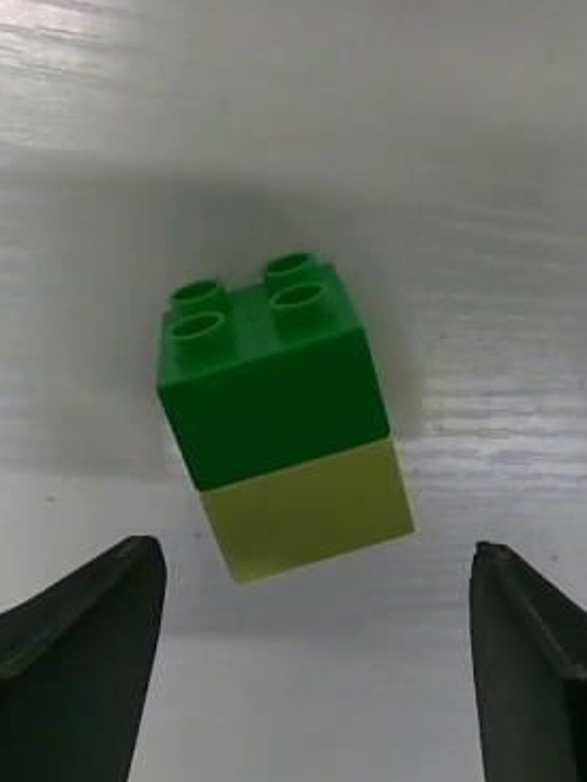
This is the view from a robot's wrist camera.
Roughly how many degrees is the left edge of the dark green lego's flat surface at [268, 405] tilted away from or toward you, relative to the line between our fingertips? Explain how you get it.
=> Normal (right, down, forward): x=0.06, y=0.43, z=-0.90
Line between the fingertips: x=1.00, y=0.00, z=-0.06
Result: Toward me by 6 deg
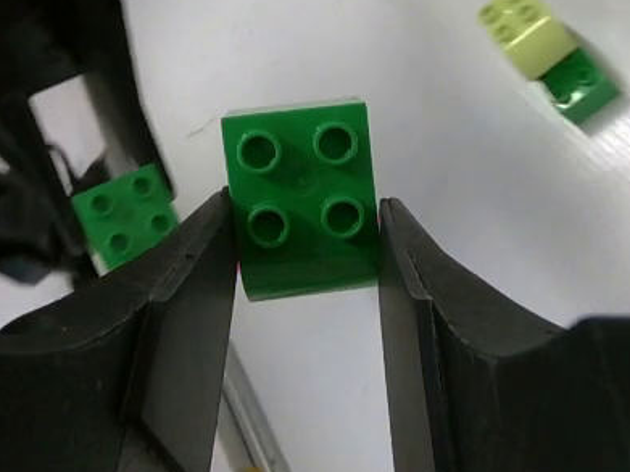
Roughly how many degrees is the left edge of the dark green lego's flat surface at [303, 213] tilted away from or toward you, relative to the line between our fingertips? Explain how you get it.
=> Normal (right, down, forward): x=-0.01, y=0.32, z=-0.95
Line between the fingertips: x=1.00, y=0.01, z=-0.04
Result: Toward me by 2 deg
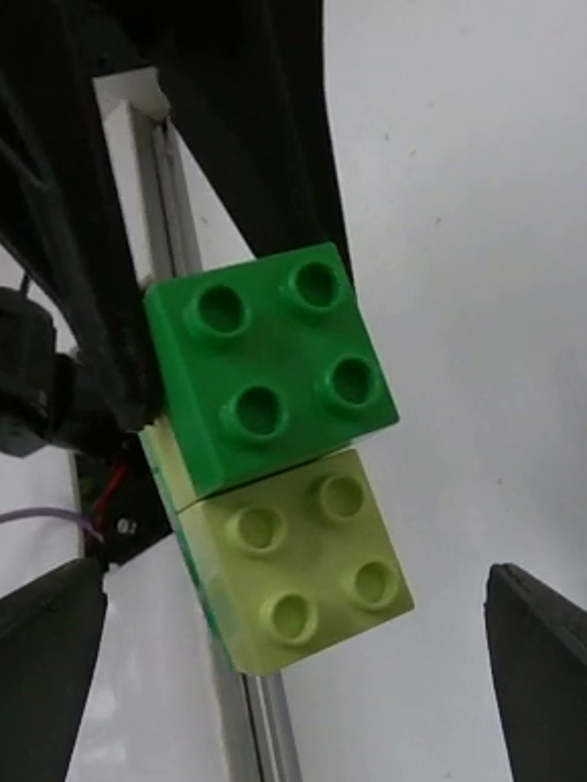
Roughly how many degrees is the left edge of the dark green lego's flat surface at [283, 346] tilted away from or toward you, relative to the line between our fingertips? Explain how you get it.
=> Normal (right, down, forward): x=0.25, y=-0.26, z=-0.93
Line between the fingertips: x=1.00, y=0.00, z=-0.04
Result: Toward me by 17 deg
